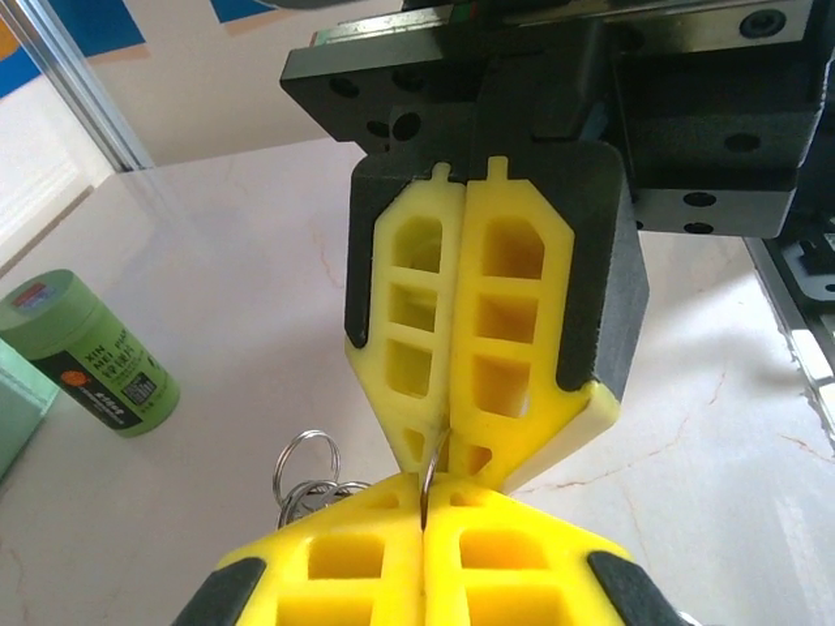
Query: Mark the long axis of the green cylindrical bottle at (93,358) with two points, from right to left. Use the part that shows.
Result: (160,423) and (19,286)
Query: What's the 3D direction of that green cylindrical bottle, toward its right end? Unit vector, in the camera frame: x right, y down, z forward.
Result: x=0.29, y=0.72, z=0.63
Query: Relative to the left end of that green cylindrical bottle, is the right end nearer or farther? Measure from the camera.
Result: farther
